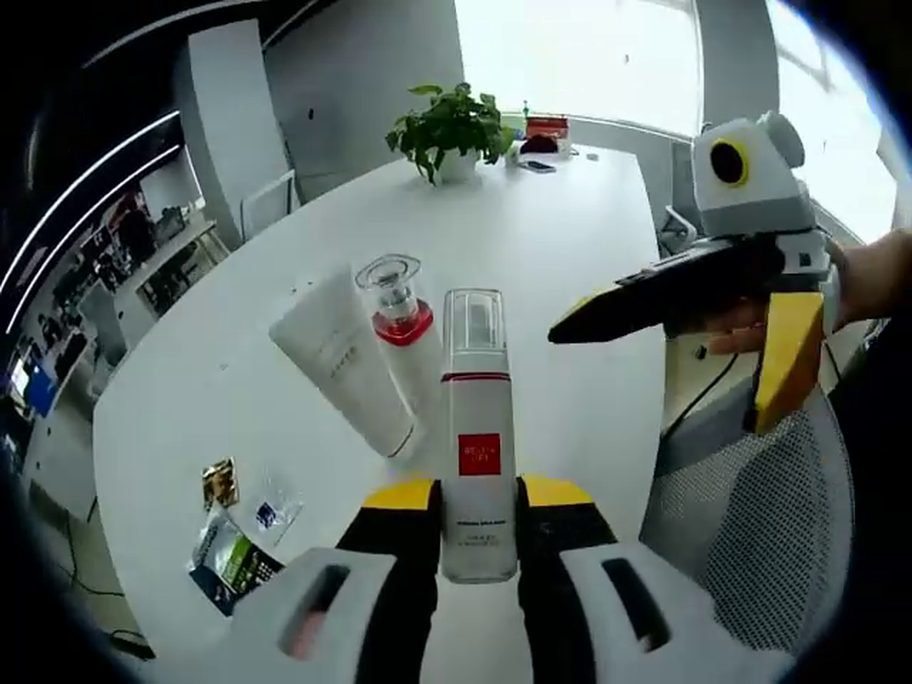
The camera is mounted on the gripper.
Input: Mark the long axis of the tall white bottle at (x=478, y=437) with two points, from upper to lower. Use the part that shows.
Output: (x=476, y=289) and (x=477, y=582)
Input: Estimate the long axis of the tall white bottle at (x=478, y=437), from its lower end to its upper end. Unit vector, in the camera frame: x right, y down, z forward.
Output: [0.01, -0.92, 0.40]
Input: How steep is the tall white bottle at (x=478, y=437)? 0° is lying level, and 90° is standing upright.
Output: 21°
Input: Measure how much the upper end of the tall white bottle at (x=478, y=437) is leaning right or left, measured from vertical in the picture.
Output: 0°
